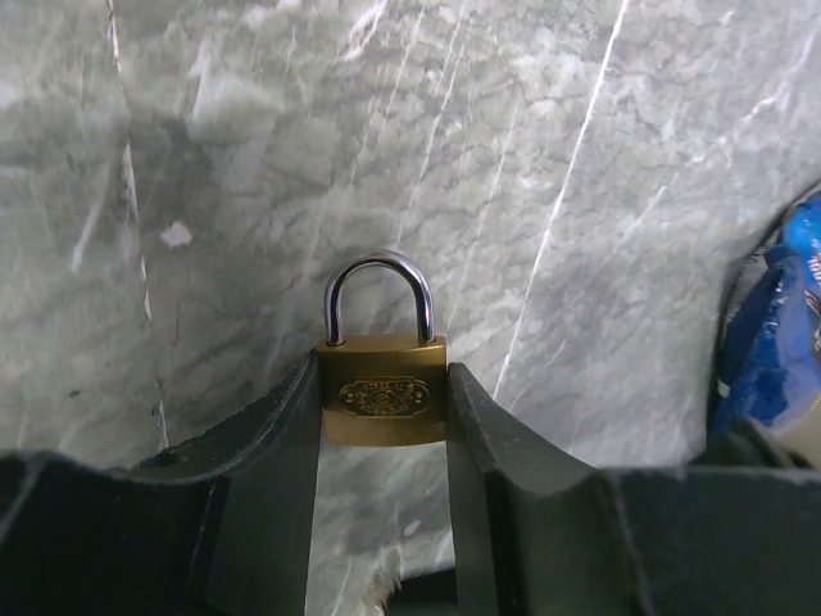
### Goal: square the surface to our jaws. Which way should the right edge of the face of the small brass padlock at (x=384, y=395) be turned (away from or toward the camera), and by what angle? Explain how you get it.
Normal (right, down, forward): x=0.04, y=0.29, z=-0.95
Line between the fingertips: x=1.00, y=0.01, z=0.00
Result: Turn it toward the camera by 3 deg

